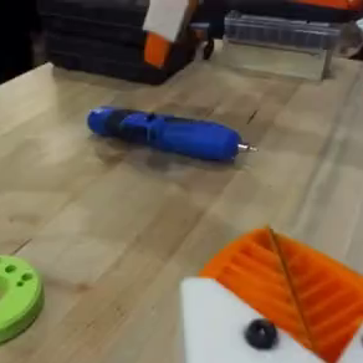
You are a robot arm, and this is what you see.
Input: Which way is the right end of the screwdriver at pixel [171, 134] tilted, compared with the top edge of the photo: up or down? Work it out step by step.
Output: Ends: right [255, 151]; left [87, 117]
Result: down
